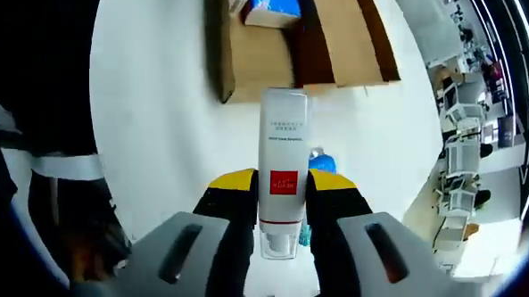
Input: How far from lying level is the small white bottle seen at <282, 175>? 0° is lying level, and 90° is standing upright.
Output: 12 degrees
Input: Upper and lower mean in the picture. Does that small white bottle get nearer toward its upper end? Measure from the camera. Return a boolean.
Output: true
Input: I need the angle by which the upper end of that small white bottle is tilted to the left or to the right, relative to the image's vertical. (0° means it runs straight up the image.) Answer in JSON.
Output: {"direction": "right", "degrees": 2}
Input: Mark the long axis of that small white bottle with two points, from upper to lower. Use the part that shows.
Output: <284, 89> and <279, 259>
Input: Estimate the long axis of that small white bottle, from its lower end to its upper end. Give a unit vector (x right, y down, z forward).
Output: (0.01, -0.97, -0.26)
